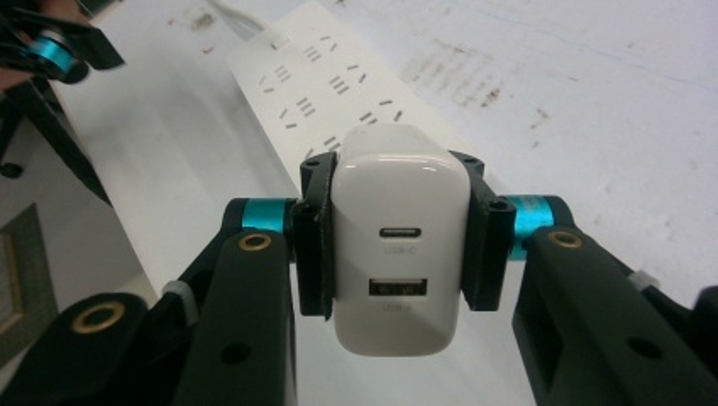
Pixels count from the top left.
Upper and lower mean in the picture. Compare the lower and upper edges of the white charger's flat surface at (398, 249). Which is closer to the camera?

upper

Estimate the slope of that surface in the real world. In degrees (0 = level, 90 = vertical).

45 deg

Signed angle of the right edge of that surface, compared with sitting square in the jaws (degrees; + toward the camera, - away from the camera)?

3

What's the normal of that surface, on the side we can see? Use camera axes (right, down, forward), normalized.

(-0.05, 0.26, -0.96)

